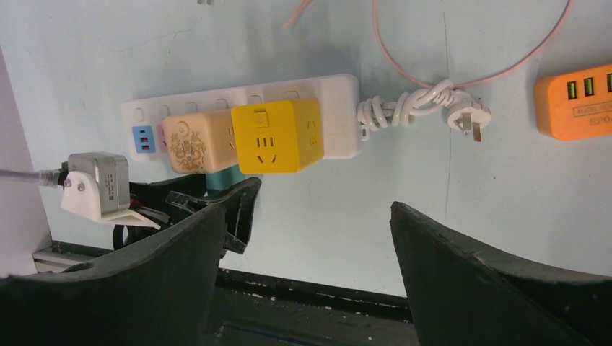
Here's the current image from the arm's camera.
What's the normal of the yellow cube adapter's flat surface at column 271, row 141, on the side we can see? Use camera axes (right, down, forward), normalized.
(-0.37, 0.23, -0.90)

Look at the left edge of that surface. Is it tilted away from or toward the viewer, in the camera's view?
away

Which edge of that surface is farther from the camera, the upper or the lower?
lower

